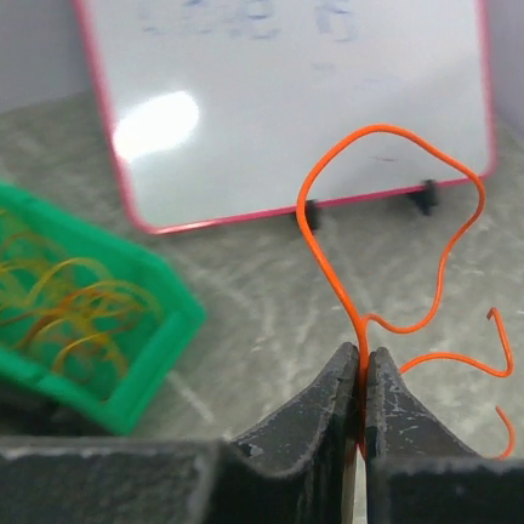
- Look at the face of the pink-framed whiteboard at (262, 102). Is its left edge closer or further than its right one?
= closer
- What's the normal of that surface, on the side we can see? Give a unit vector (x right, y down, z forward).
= x=0.26, y=0.11, z=-0.96
